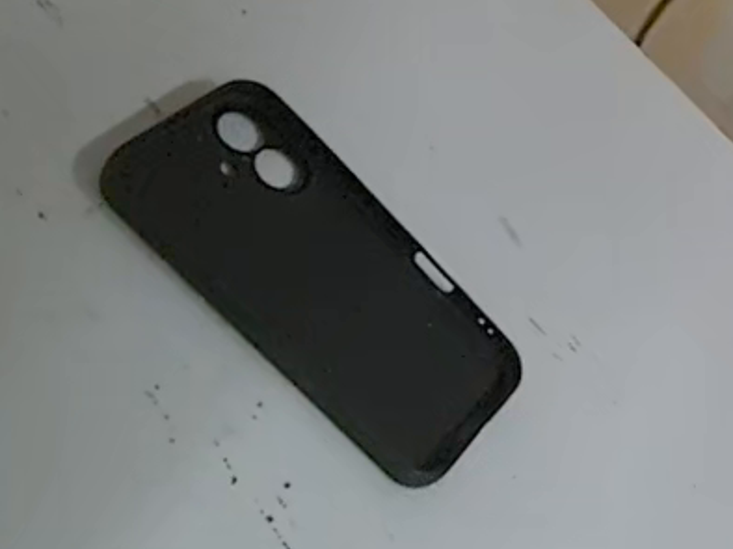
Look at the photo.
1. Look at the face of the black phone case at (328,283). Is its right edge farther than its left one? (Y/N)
Y
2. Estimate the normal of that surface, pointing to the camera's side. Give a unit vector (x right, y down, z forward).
x=0.45, y=-0.48, z=-0.75
